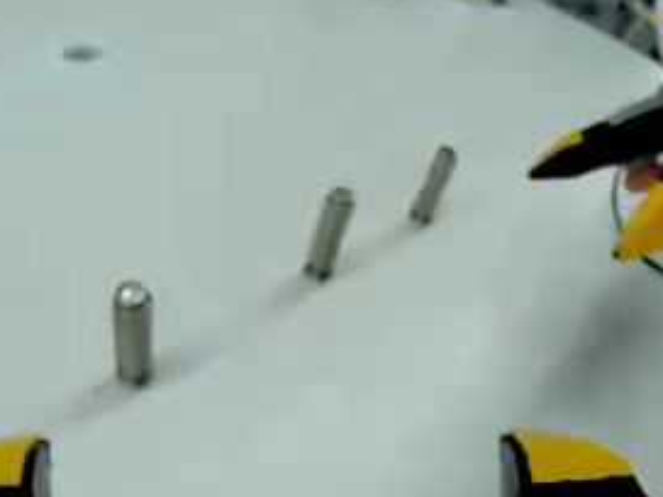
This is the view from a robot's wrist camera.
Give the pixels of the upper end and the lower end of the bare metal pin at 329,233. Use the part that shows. 344,187 and 314,279
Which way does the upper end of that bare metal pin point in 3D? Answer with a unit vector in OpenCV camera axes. [0.25, -0.74, -0.62]
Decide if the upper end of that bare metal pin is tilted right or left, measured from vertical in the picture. right
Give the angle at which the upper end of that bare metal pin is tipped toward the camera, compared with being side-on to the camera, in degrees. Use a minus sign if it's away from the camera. 38
